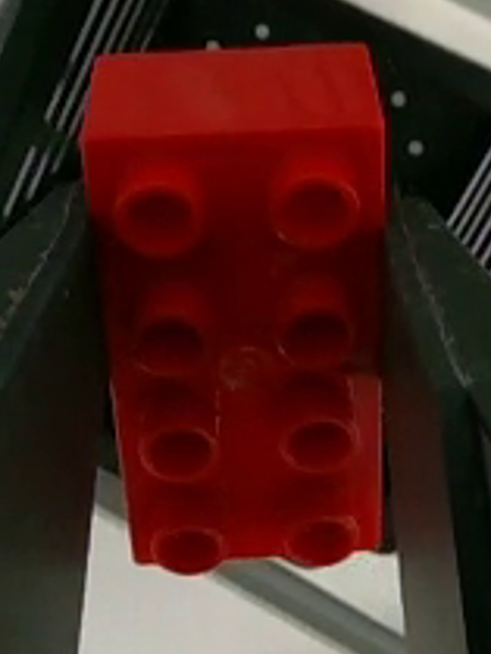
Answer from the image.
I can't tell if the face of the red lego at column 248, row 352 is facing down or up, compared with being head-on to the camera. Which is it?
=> Down.
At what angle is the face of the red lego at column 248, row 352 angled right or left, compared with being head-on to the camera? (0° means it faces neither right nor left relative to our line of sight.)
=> Left by 1 degree.
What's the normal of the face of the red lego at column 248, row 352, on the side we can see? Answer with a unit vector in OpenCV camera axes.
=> x=-0.02, y=0.57, z=-0.82
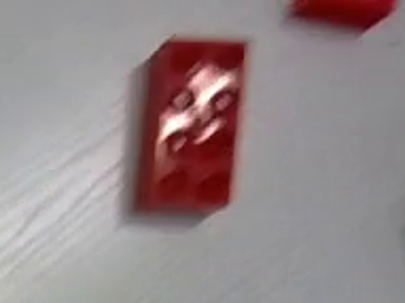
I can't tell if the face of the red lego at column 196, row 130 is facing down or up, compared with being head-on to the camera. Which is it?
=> Up.
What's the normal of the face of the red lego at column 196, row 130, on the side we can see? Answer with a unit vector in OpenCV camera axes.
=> x=0.33, y=-0.20, z=-0.92
